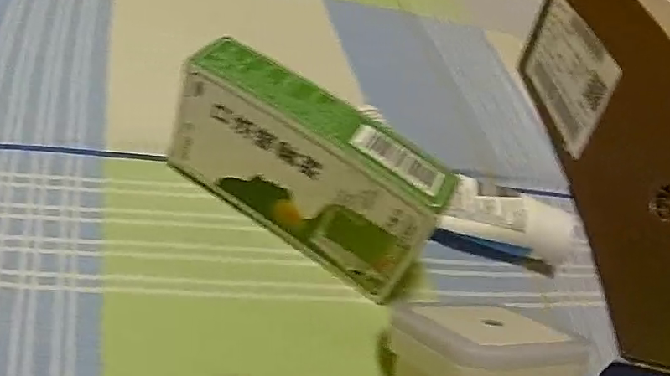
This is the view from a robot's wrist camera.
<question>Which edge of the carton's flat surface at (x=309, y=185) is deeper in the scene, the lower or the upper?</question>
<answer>lower</answer>
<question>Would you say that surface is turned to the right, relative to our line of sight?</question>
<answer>no</answer>
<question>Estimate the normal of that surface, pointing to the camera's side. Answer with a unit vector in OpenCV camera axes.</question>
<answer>[-0.39, 0.49, -0.78]</answer>
